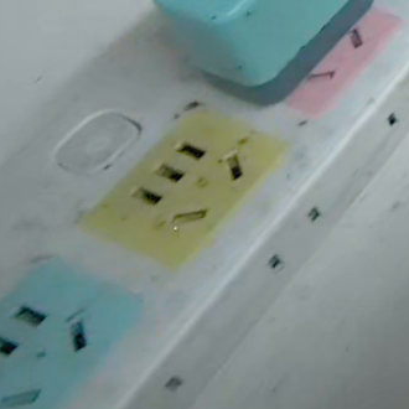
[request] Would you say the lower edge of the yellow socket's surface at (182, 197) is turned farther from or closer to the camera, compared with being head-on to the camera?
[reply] Closer
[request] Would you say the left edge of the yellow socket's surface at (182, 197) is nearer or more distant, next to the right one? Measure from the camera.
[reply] More distant
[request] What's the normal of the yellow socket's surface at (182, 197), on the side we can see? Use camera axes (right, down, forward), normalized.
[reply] (-0.37, -0.43, -0.82)
